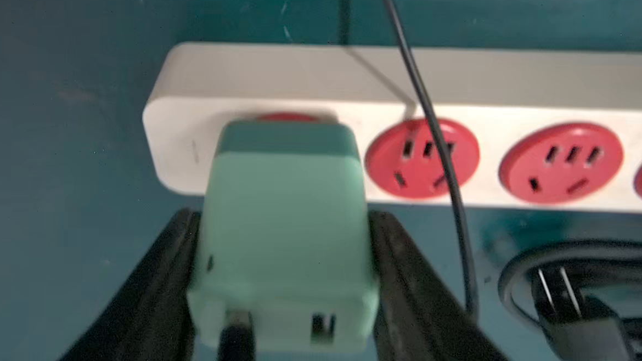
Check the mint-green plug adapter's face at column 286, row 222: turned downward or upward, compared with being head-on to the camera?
Up.
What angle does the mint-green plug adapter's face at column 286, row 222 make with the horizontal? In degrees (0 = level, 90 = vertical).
89°.
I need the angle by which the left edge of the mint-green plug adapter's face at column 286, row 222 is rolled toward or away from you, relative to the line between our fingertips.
Toward by 1°.
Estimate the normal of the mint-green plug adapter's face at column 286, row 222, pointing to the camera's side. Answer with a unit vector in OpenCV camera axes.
x=0.08, y=-0.52, z=-0.85
